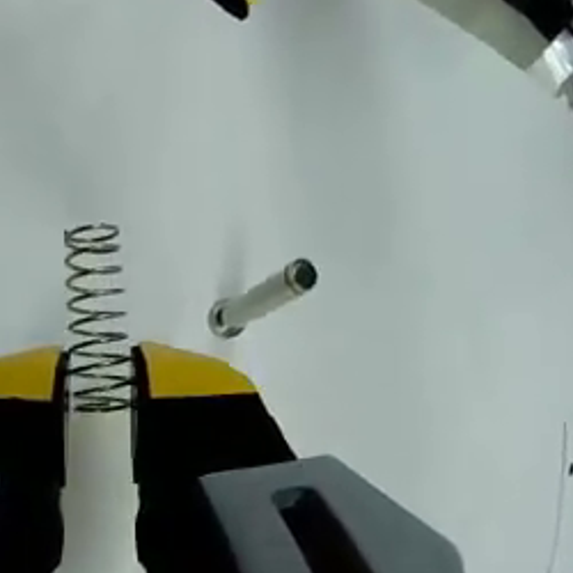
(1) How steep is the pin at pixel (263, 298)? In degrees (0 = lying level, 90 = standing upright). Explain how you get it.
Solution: Ends: left (209, 326); right (315, 268)
Axis, right to left (right, down, forward): (-0.55, 0.30, 0.78)
Up: (0.55, -0.33, -0.77)
Result: 88 deg
